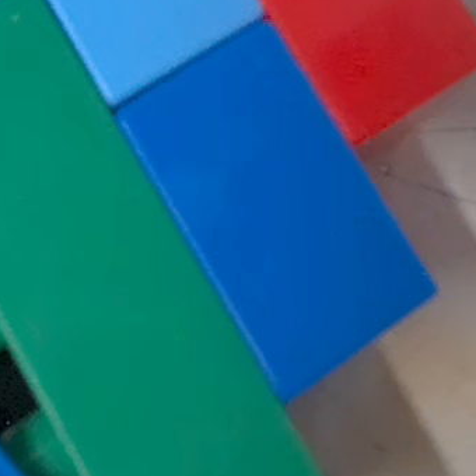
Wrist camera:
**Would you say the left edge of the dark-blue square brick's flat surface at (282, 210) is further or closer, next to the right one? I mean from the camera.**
closer

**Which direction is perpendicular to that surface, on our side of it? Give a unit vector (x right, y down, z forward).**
[0.15, -0.14, -0.98]

